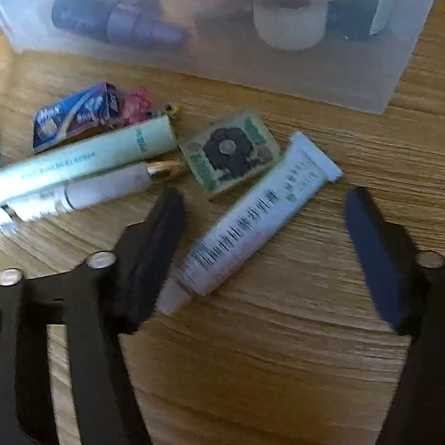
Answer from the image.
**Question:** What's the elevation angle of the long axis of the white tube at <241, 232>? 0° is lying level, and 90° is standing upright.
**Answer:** 8 degrees

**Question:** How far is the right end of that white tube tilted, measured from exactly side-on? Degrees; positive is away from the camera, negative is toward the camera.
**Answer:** -1

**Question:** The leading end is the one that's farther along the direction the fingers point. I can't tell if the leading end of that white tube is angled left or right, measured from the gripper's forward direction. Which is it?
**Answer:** right

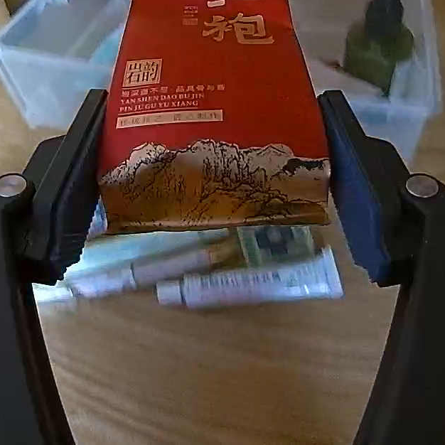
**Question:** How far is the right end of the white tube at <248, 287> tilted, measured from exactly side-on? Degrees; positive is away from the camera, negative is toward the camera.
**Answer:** -1

